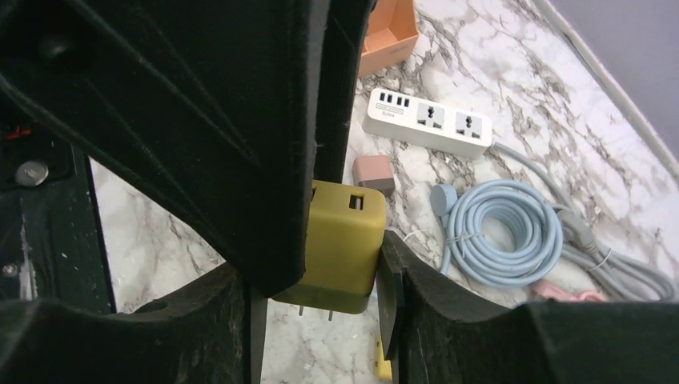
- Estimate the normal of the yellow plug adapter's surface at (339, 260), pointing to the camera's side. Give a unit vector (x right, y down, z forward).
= [-0.05, 0.38, -0.92]
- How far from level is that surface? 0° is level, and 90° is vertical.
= 46°.
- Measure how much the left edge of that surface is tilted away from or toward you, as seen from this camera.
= 3° away.
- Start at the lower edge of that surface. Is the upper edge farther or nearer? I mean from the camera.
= Nearer.
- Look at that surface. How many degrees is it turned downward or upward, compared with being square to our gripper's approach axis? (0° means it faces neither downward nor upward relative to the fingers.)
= 27° up.
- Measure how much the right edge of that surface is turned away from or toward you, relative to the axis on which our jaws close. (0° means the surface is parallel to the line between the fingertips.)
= 3° toward.
